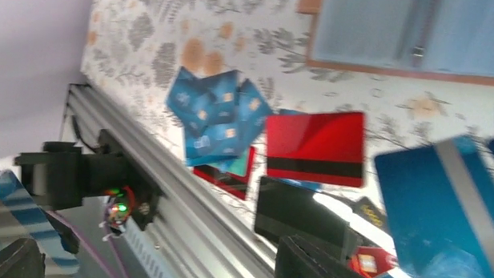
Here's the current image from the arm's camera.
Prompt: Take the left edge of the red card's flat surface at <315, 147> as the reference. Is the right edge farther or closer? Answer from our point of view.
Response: Closer.

